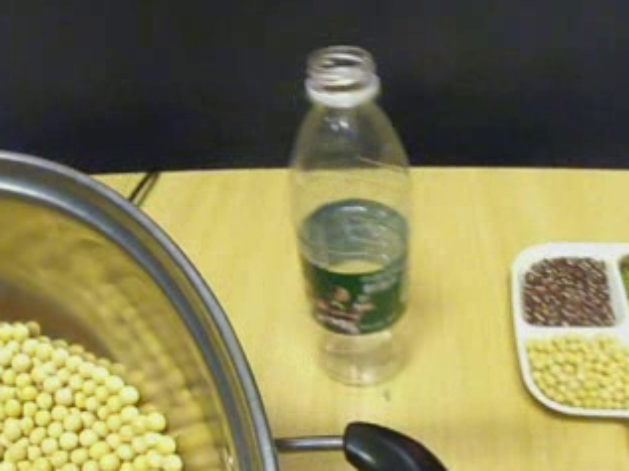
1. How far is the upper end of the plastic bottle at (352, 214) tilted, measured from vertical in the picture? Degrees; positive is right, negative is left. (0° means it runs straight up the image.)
-4
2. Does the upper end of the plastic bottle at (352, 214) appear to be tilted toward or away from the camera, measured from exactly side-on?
Toward.
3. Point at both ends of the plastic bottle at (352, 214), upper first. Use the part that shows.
(338, 46) and (364, 383)
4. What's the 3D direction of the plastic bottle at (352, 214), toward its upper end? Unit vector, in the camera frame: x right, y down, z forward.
[-0.09, -0.87, -0.49]
